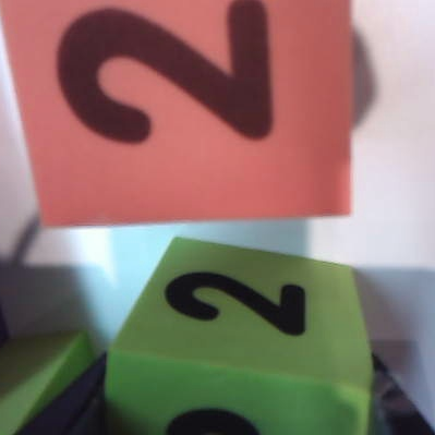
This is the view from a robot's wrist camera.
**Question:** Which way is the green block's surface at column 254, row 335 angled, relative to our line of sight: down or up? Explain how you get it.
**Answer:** Normal (right, down, forward): (0.11, -0.93, -0.36)
Result: up

